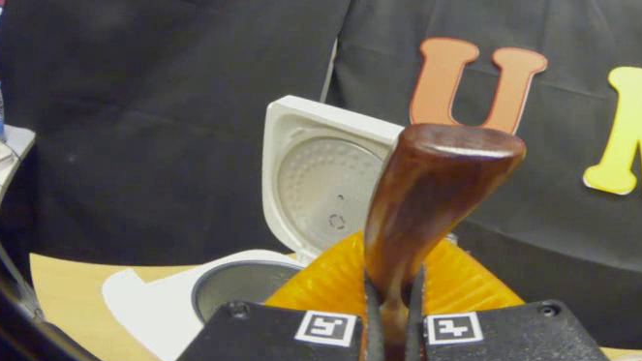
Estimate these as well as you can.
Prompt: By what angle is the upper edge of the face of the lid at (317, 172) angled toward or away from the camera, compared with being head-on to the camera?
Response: 24° toward

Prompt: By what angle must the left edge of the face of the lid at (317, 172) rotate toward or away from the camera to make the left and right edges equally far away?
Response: Turn it 35° toward the camera

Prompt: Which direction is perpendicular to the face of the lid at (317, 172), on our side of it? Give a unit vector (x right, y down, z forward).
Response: (-0.52, 0.37, -0.77)

